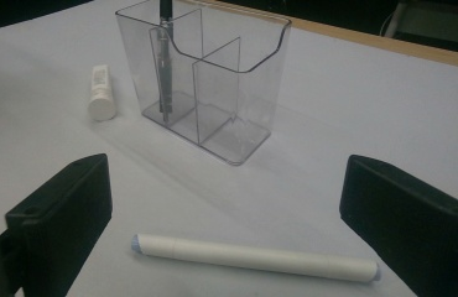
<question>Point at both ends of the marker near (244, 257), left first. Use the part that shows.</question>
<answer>(131, 243) and (379, 274)</answer>
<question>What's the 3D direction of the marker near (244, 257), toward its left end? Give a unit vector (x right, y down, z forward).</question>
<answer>x=-1.00, y=-0.07, z=0.02</answer>
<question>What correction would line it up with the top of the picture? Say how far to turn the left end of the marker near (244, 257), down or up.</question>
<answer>Turn it 7° down.</answer>
